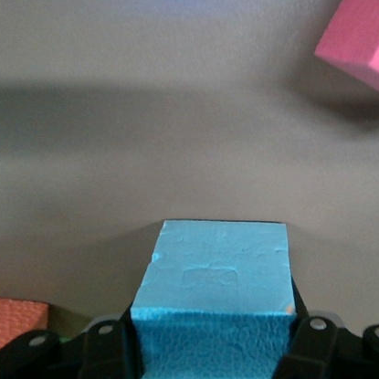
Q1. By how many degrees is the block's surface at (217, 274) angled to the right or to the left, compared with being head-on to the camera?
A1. 3 deg right

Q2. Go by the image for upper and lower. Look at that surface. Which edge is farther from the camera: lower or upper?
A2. upper

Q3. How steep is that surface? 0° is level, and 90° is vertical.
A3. 88 deg

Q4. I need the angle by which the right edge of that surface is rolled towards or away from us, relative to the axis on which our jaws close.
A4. 5 deg away

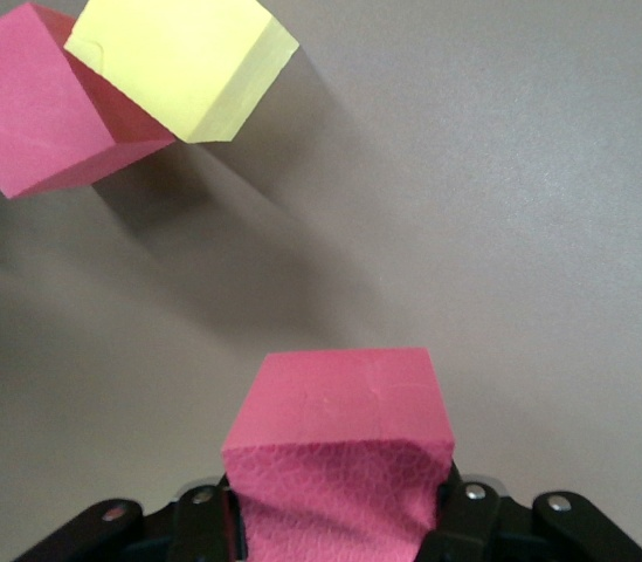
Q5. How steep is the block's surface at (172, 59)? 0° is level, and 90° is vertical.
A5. 1 deg

